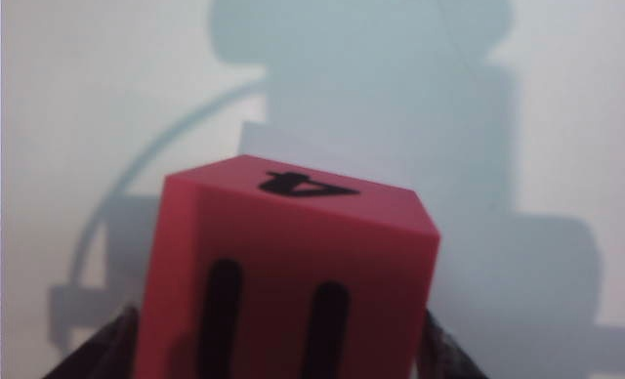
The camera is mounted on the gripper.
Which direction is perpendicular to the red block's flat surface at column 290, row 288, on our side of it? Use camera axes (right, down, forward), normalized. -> x=-0.12, y=0.13, z=-0.98
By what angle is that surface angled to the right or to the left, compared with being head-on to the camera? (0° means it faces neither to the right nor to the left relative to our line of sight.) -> 10 deg left.
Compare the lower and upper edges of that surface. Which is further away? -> Lower.
